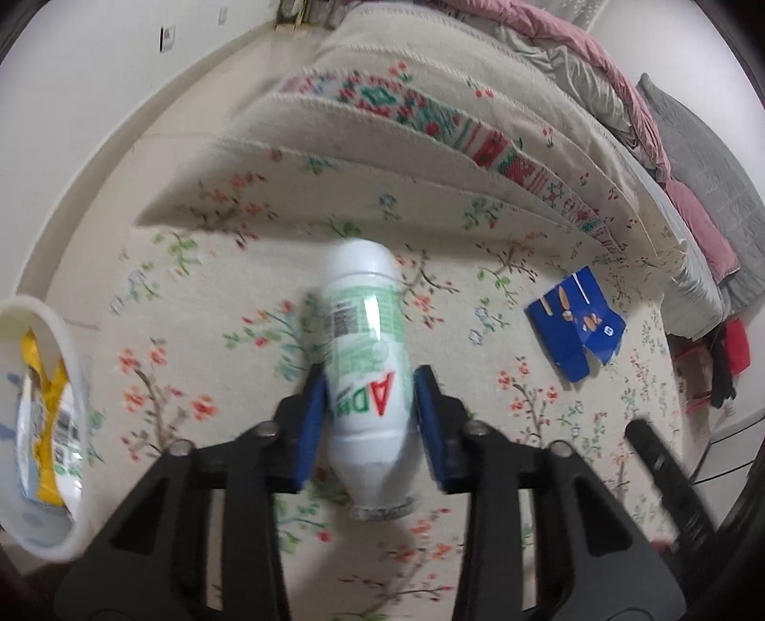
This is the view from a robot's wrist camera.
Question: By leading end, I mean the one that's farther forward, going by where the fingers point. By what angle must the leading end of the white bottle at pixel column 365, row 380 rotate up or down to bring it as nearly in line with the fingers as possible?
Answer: Turn it 46° down.

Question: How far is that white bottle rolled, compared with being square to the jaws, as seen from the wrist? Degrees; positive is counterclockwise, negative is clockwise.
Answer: 8

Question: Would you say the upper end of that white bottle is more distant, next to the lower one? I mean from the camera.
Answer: Yes.

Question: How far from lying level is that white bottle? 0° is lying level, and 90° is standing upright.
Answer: 3°.

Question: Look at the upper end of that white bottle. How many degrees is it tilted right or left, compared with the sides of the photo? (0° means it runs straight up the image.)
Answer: 5° left.

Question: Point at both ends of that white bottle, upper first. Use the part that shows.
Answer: column 352, row 238 and column 379, row 520

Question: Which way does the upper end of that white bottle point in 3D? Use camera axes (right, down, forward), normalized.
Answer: (-0.11, -0.89, 0.44)

